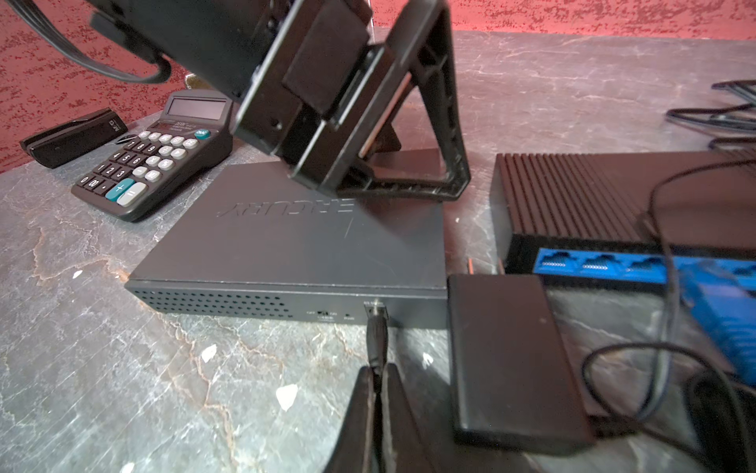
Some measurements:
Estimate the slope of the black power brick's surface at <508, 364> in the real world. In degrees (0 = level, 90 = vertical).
1 degree
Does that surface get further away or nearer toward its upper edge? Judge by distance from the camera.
further away
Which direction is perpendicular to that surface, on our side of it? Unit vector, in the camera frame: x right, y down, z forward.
x=-0.14, y=-0.67, z=-0.73
